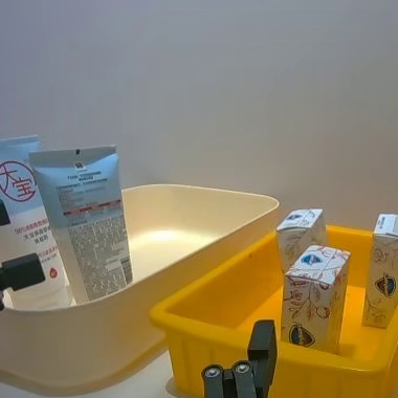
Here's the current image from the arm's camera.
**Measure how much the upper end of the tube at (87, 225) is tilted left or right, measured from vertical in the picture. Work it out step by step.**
Ends: upper (68, 149); lower (106, 297)
Result: left by 14 deg

